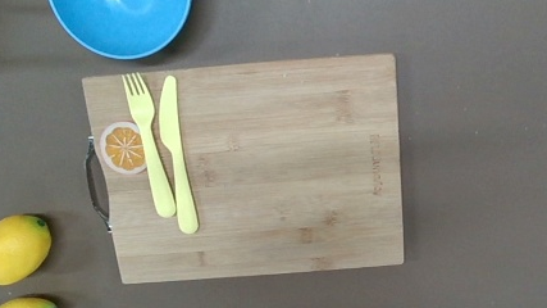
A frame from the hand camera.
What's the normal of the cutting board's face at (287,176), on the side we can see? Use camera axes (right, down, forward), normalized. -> [-0.10, 0.21, -0.97]
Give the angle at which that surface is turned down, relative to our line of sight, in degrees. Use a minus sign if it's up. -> 15
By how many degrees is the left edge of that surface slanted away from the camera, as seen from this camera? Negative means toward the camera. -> 4
